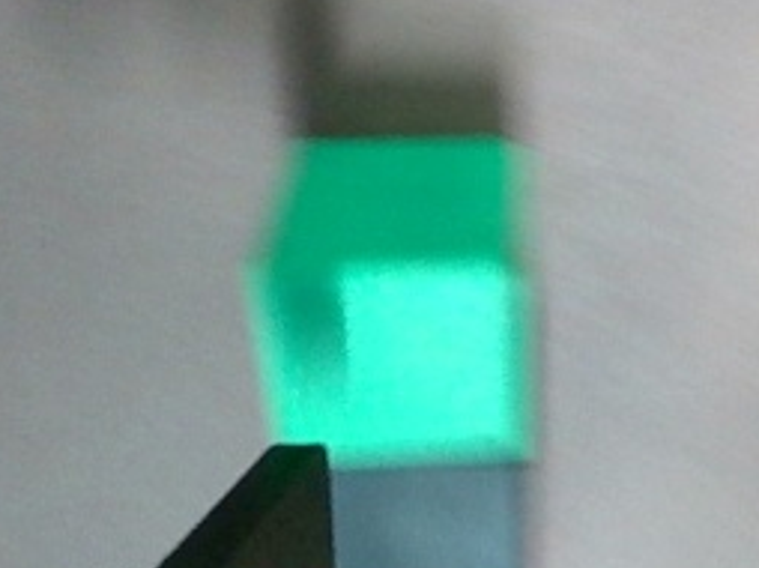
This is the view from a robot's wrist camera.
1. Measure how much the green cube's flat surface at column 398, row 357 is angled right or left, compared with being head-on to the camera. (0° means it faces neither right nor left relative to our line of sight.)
left by 9°
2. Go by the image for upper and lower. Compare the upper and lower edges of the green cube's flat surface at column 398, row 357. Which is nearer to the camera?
upper
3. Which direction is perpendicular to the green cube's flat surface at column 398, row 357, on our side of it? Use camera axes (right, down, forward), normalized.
x=-0.15, y=0.43, z=-0.89
